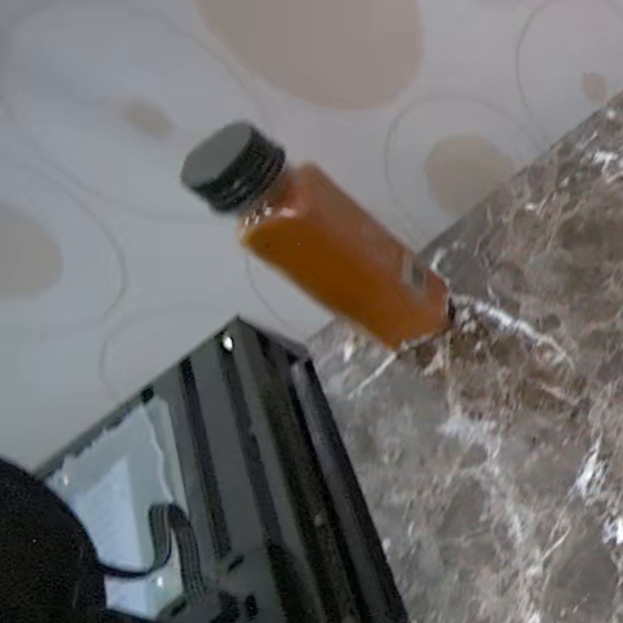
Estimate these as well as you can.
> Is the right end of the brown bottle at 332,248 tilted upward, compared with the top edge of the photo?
Nope.
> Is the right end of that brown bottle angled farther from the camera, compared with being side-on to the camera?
Yep.
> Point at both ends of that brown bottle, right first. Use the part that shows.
438,334 and 200,142
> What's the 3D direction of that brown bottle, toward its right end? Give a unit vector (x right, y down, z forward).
(0.73, 0.58, 0.35)
